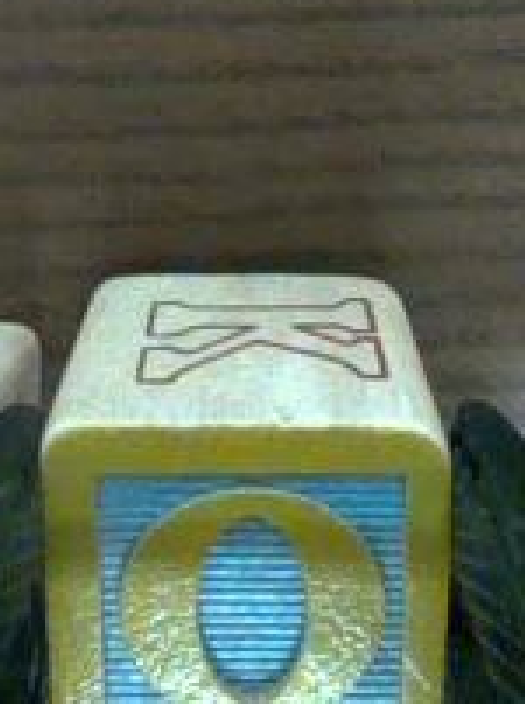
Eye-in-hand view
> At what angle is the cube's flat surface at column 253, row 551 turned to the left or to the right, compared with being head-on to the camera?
Right by 2 deg
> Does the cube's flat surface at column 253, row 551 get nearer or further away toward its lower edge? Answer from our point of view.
Further away
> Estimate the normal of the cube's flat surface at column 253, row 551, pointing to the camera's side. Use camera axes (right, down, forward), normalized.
x=0.04, y=0.23, z=-0.97
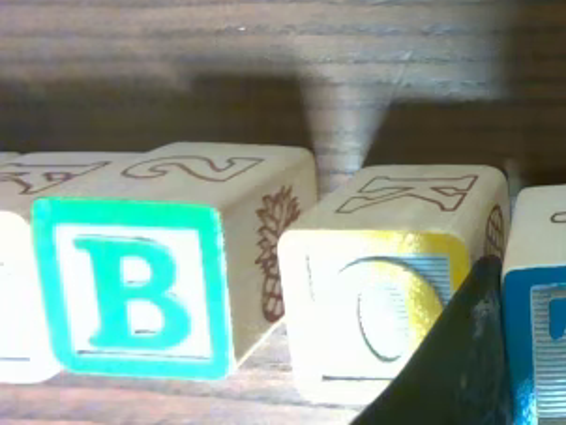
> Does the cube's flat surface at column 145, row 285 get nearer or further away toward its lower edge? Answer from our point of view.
Further away
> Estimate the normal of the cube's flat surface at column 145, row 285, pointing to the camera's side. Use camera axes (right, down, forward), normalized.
x=-0.47, y=0.35, z=-0.81
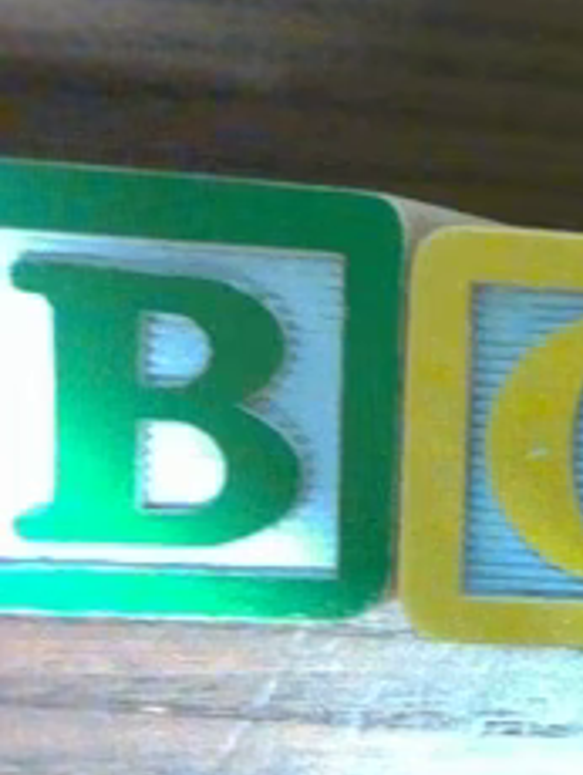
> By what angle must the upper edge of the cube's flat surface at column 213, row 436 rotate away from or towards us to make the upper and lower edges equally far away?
Turn it away from us by 5 deg
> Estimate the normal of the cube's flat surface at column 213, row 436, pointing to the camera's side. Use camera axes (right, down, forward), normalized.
x=-0.44, y=0.04, z=-0.90
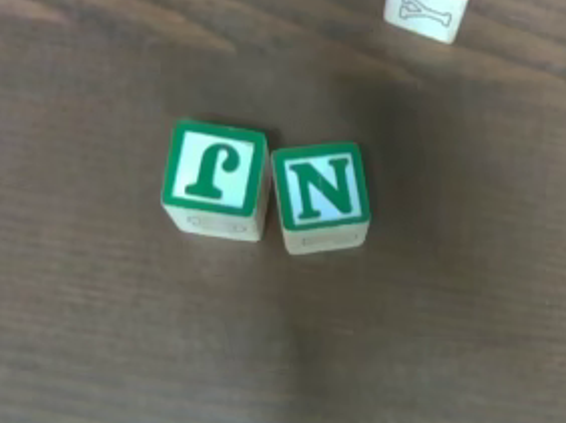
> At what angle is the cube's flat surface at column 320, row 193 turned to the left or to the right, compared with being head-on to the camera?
0 deg
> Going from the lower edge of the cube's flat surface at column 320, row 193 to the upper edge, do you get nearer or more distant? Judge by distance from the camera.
More distant
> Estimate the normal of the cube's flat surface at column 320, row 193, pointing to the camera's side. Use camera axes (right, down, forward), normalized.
x=-0.05, y=-0.29, z=-0.96
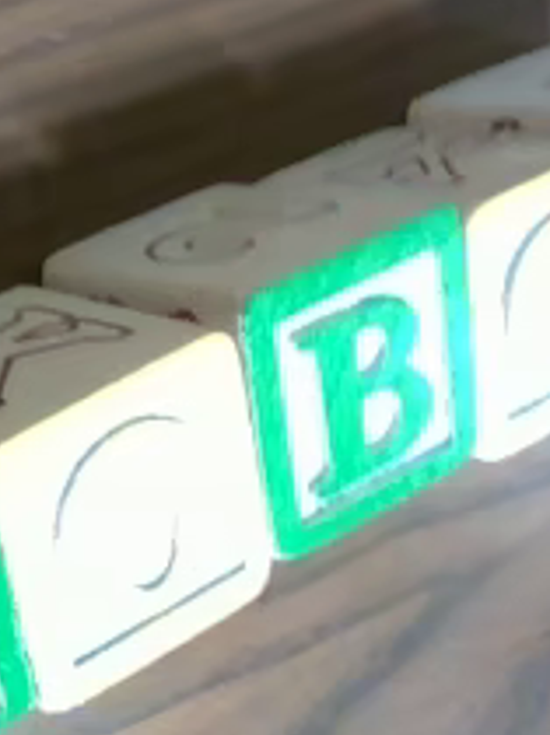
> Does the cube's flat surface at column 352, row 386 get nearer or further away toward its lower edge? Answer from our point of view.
Further away
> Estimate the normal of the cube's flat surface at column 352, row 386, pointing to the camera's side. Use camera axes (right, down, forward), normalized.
x=0.73, y=0.17, z=-0.66
